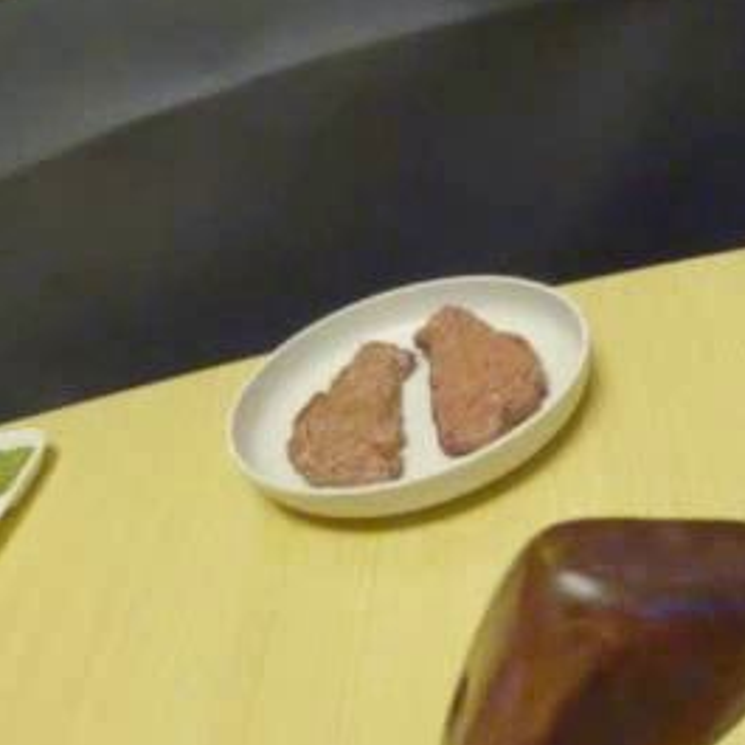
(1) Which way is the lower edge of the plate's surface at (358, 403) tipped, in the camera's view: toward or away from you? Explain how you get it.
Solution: Normal (right, down, forward): [-0.39, -0.77, -0.52]
Result: Toward.
